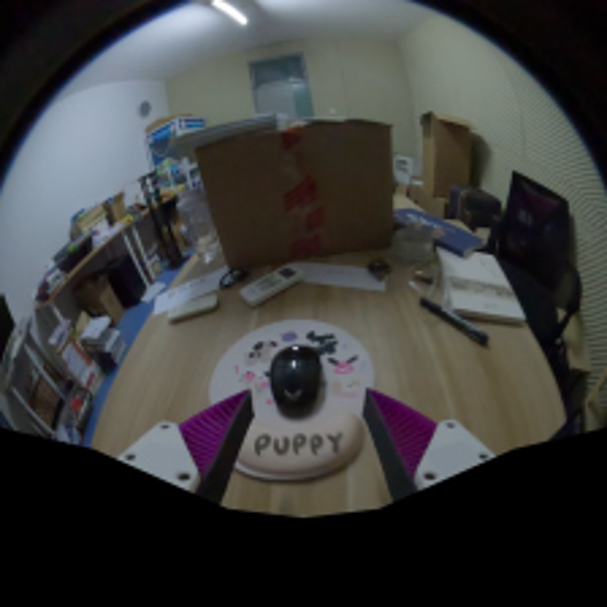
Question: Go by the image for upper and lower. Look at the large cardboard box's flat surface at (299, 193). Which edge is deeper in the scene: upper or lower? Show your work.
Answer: Normal (right, down, forward): (0.08, 0.63, -0.77)
Result: Lower

